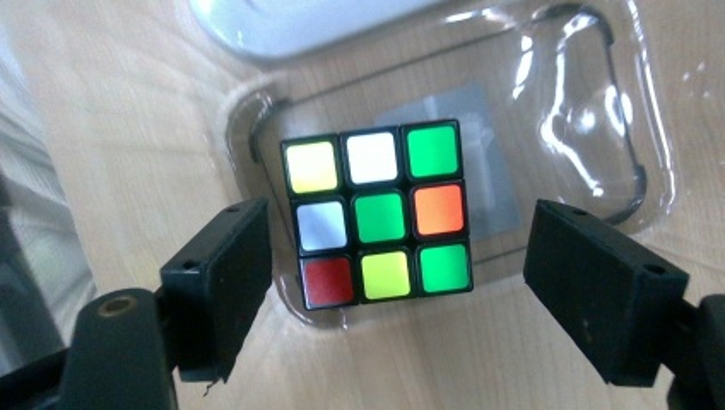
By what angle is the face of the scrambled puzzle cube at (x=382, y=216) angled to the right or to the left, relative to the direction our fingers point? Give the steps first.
Normal (right, down, forward): (0.00, 0.11, -0.99)
Fingers: (-0.01, -0.30, 0.96)
Result: 0°

